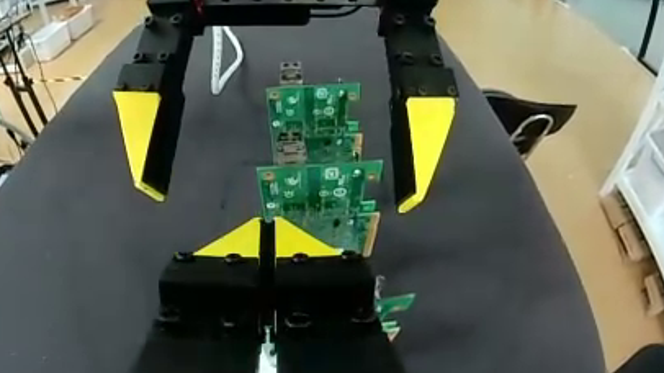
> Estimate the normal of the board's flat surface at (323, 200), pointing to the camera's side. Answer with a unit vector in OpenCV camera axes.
(0.10, 0.68, -0.73)
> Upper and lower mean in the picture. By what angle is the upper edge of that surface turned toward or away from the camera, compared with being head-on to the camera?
45 deg toward
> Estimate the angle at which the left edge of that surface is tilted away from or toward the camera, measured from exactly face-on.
6 deg toward
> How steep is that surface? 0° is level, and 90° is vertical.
85 deg
